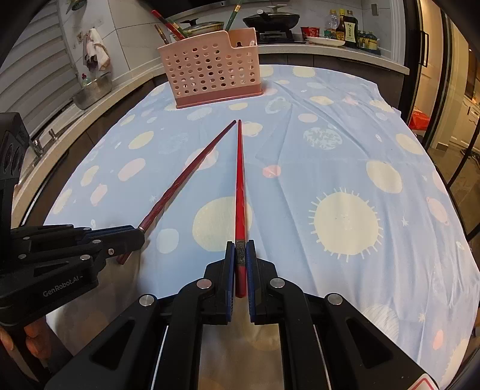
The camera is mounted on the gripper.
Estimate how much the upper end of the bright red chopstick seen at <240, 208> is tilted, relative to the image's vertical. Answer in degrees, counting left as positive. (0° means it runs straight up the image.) 0
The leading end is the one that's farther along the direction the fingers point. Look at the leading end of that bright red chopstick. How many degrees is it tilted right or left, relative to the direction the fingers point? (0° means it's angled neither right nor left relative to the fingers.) 0 deg
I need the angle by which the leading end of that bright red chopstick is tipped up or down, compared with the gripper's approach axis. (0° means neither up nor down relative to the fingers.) up by 32 deg
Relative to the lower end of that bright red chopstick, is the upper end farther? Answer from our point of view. yes
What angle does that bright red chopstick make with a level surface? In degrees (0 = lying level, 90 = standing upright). 6 deg
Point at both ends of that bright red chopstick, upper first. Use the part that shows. <240, 119> and <240, 297>
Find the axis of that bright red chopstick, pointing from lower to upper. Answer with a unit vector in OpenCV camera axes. (0.00, -0.70, 0.71)
